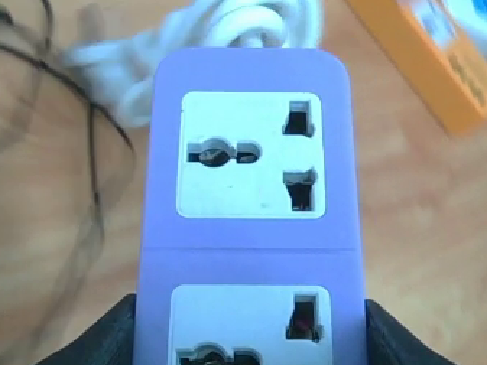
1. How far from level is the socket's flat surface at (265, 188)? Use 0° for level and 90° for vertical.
30°
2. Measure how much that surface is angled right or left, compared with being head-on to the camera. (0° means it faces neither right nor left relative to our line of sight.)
right by 2°
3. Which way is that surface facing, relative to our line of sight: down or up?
up
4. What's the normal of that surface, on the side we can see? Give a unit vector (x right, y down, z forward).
[-0.01, -0.46, -0.89]
